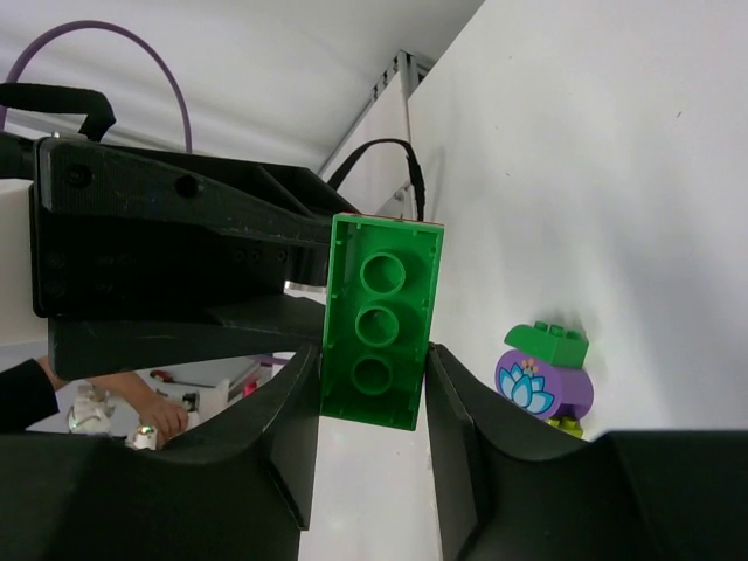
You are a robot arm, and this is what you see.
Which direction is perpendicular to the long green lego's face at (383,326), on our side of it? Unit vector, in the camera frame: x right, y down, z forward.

(-0.15, 0.14, -0.98)

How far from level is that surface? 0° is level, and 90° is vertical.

57°

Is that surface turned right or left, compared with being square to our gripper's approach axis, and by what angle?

10° left

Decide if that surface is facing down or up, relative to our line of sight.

down

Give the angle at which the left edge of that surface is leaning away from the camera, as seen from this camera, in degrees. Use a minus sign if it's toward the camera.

7

